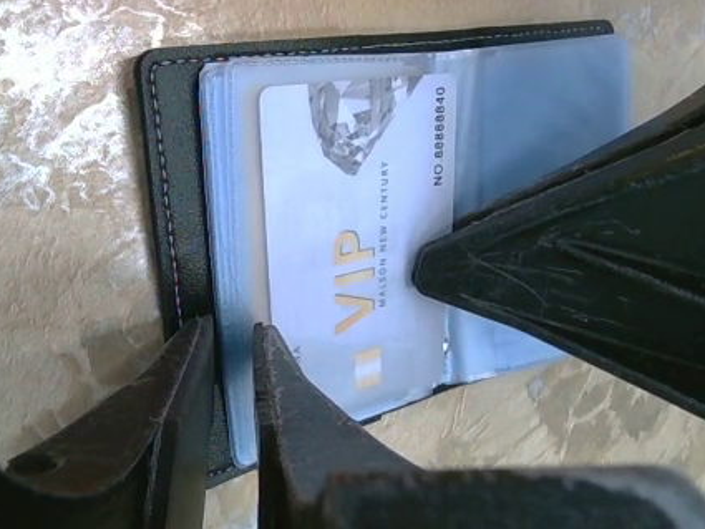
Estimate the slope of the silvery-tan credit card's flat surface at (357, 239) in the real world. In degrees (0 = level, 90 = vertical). 3°
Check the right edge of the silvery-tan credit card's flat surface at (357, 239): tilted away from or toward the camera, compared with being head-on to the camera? Away
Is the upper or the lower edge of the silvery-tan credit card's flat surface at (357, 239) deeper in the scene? Lower
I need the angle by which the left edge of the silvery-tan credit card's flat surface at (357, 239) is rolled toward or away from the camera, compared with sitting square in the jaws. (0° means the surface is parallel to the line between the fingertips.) 27° toward
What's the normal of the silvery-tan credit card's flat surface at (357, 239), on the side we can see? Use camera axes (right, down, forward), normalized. [0.58, 0.22, -0.79]
